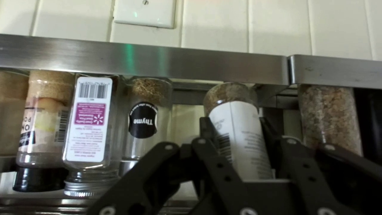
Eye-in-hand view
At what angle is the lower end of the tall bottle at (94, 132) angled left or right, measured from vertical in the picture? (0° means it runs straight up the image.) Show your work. Ends: lower (90, 196); upper (98, 73)
Result: 4° left.
